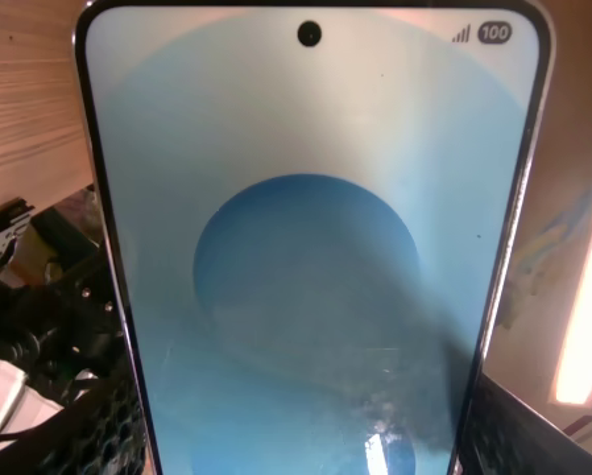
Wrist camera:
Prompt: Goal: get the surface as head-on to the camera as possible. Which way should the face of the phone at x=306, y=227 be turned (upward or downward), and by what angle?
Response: Turn it upward by 20 deg

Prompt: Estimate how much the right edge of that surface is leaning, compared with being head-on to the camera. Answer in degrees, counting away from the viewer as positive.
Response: -1

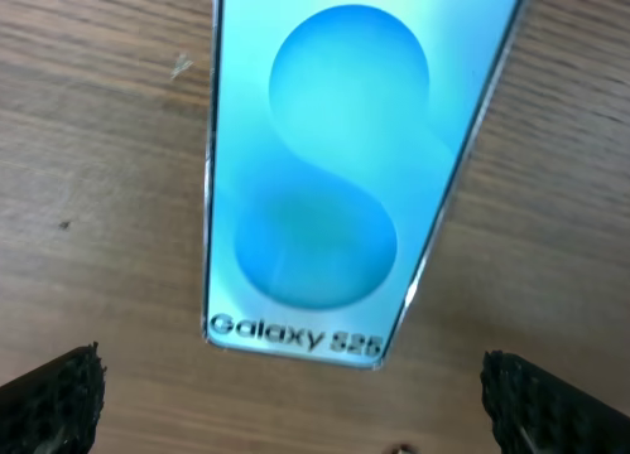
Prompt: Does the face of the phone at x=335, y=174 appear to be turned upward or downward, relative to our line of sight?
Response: Downward

